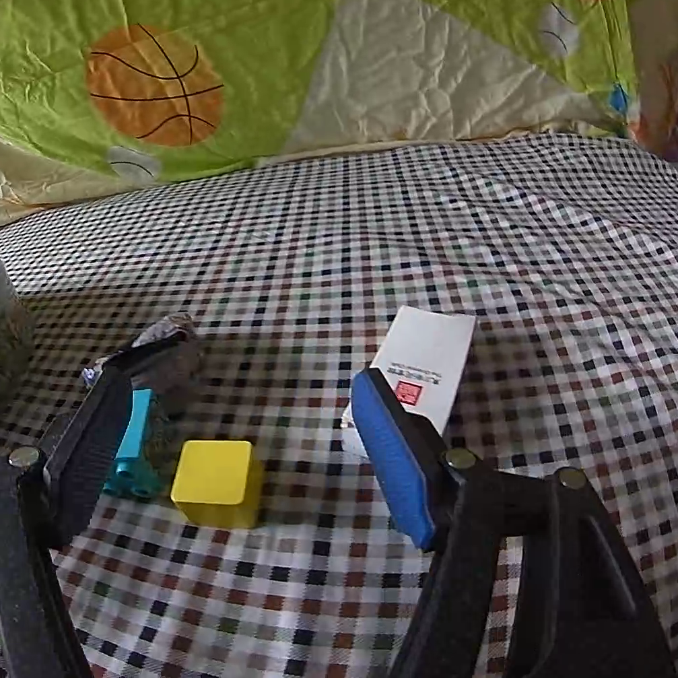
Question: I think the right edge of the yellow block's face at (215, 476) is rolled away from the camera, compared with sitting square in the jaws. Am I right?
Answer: No

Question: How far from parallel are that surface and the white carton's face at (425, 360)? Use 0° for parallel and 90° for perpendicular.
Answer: 1°

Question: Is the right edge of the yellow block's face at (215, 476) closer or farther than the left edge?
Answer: Closer

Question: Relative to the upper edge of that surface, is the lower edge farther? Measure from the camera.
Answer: No

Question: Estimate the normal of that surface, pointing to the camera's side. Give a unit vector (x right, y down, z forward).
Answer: x=-0.08, y=-0.71, z=-0.70

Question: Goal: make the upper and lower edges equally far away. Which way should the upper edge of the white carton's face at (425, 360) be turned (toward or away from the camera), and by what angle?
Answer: Turn it 43° toward the camera

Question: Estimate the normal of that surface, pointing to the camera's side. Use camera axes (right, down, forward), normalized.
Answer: x=-0.09, y=-0.73, z=-0.68

